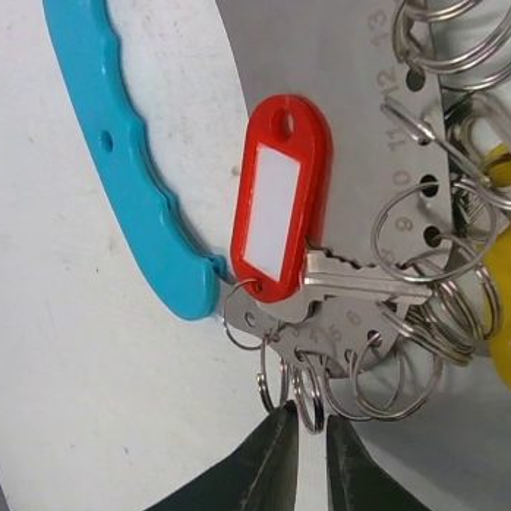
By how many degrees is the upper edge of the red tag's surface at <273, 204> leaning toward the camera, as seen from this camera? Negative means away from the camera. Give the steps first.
Normal (right, down, forward): x=-0.74, y=0.16, z=-0.66
Result: 8

